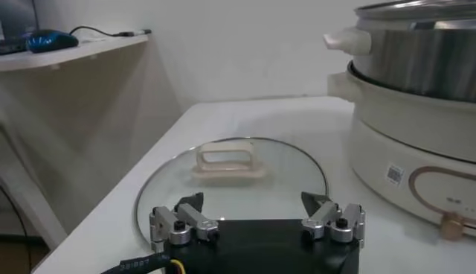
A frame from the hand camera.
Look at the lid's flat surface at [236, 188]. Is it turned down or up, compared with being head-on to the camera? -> up
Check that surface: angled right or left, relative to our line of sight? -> left
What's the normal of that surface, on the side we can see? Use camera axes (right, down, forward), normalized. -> x=-0.14, y=-0.87, z=-0.47
